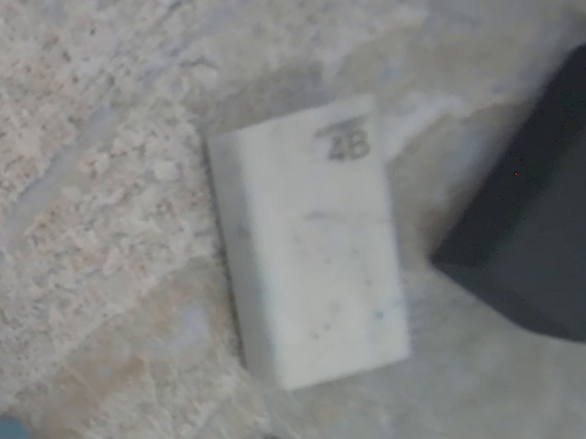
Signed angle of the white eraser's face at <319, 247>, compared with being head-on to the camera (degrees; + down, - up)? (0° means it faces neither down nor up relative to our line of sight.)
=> 6
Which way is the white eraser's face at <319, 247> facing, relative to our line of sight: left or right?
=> Right
